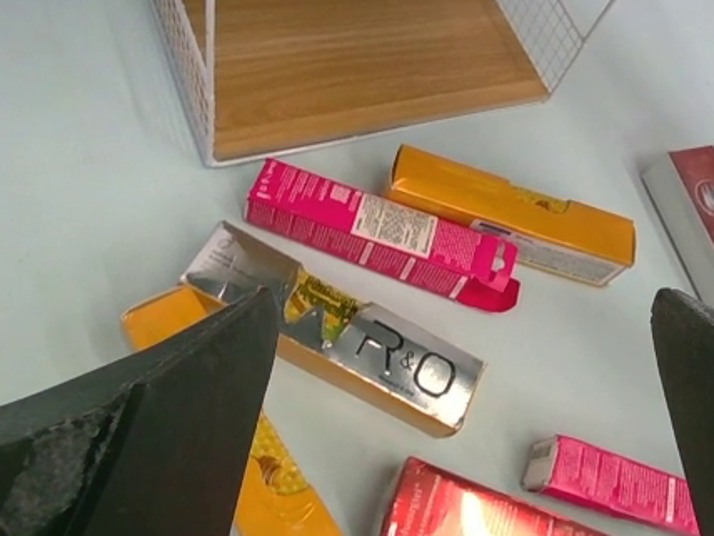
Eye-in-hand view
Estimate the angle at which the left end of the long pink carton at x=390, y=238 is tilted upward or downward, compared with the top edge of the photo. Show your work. Ends: left x=253, y=184; right x=521, y=290
Result: 21° up
